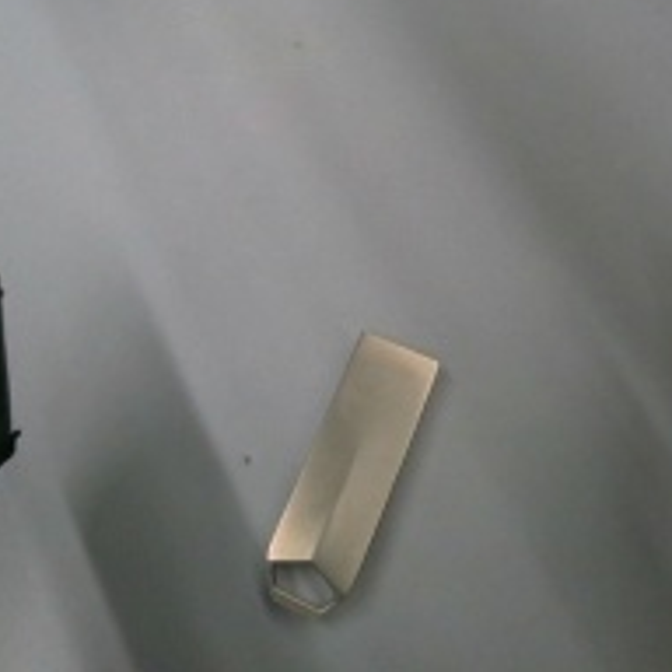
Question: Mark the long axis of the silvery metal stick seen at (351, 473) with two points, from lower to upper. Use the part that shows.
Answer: (293, 609) and (405, 346)

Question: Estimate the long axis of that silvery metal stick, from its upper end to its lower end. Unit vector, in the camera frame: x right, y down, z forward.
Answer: [-0.40, 0.87, -0.28]

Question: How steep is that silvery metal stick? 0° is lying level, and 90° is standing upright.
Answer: 1°.

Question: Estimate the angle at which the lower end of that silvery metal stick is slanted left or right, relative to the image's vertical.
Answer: 23° left.

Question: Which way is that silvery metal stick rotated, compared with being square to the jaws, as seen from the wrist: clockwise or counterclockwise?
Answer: Clockwise.

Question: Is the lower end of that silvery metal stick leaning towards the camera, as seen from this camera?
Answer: Yes.

